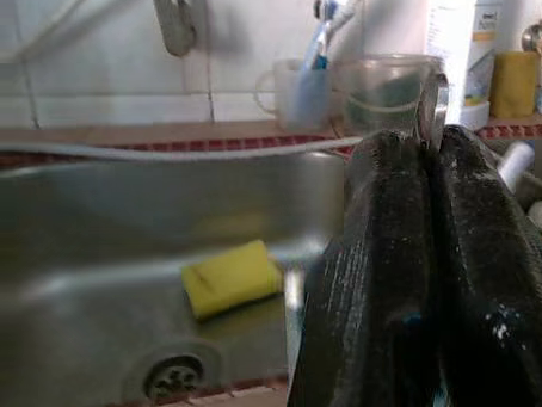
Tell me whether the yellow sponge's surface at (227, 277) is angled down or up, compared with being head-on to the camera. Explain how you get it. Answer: Normal (right, down, forward): x=-0.03, y=-0.72, z=-0.69
Result: up
